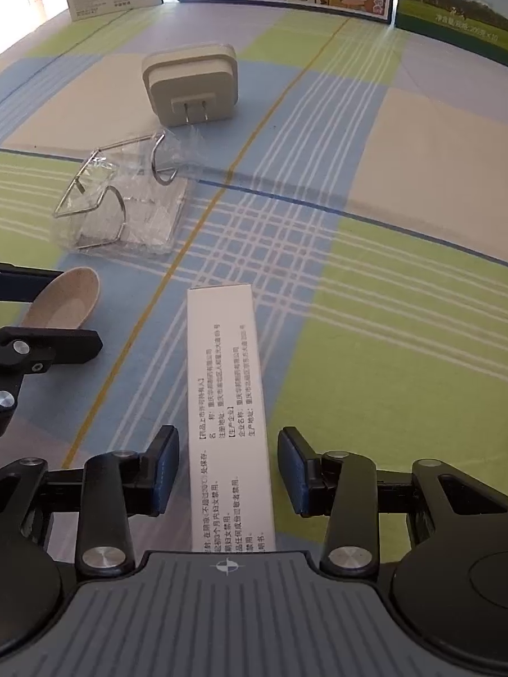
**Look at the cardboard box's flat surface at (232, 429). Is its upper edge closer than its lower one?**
no

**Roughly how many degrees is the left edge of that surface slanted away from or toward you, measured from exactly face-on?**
away from me by 5 deg

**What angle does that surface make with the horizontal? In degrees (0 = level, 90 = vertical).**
2 deg

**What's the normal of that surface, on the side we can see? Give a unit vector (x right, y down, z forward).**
x=-0.03, y=-0.48, z=-0.88

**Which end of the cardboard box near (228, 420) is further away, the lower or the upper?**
the upper end

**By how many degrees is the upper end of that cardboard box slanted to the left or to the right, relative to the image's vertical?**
to the left by 3 deg

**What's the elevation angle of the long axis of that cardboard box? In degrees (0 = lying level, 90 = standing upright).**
2 deg

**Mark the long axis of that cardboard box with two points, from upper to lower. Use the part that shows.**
(221, 285) and (235, 553)

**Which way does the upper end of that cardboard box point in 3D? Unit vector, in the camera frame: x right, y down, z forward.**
x=-0.08, y=-0.87, z=0.48

